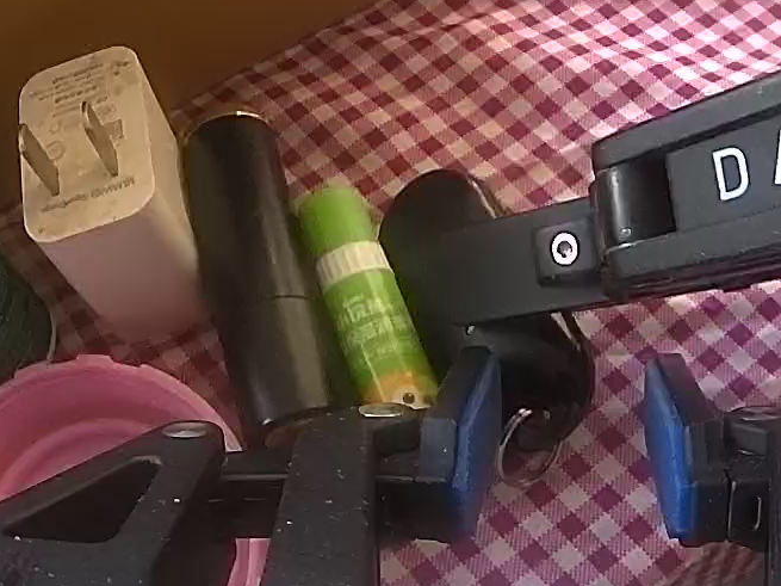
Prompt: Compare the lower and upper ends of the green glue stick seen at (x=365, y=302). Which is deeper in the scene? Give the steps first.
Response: Ends: upper (x=324, y=188); lower (x=408, y=415)
Axis, lower to upper (right, down, forward): x=-0.32, y=-0.83, z=0.47
Result: upper

